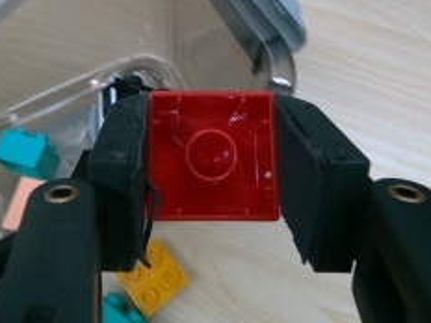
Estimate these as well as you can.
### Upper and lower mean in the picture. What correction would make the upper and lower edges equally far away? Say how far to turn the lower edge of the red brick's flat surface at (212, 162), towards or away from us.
Turn it towards us by 2°.

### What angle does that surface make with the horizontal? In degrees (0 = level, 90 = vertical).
22°.

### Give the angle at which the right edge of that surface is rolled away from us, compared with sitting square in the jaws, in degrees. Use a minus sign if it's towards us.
-3

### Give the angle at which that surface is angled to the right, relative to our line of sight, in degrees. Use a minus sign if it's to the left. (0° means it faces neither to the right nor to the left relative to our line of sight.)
3

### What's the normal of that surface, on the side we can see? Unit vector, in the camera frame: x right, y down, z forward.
[0.05, 0.04, -1.00]

